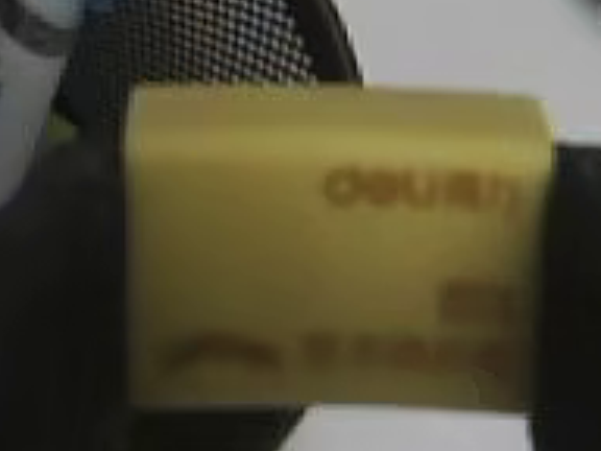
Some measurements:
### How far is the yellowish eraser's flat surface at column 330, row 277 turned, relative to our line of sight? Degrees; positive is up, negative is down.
-22

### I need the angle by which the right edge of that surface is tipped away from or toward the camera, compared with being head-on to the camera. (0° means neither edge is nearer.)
0°

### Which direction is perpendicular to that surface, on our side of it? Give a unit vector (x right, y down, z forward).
(-0.02, 0.35, -0.94)

